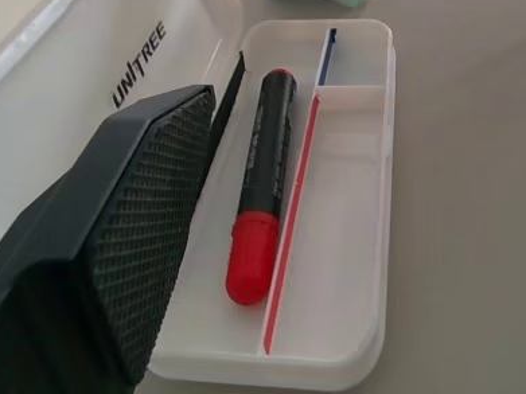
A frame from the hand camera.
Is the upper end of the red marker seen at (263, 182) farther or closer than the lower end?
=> Farther.
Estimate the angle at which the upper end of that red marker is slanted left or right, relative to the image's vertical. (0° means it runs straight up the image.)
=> 8° right.
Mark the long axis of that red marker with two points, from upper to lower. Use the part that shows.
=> (279, 69) and (246, 305)
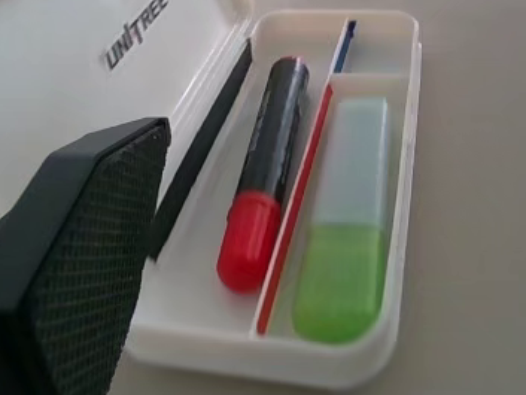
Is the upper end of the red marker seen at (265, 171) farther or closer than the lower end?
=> Farther.
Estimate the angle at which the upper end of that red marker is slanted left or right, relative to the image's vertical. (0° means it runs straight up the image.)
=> 14° right.
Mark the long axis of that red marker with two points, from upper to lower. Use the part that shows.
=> (293, 57) and (236, 291)
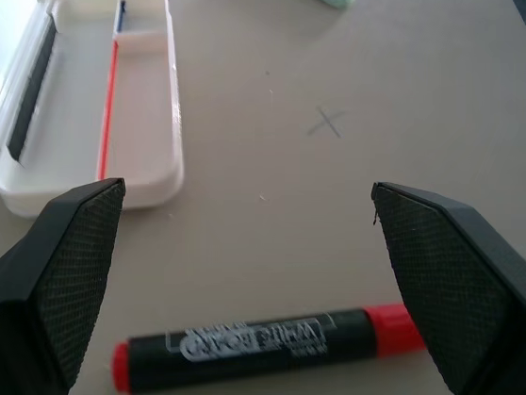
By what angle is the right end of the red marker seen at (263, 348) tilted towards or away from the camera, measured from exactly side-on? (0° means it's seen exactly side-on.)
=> 8° away.
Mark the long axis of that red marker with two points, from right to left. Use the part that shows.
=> (418, 326) and (112, 367)
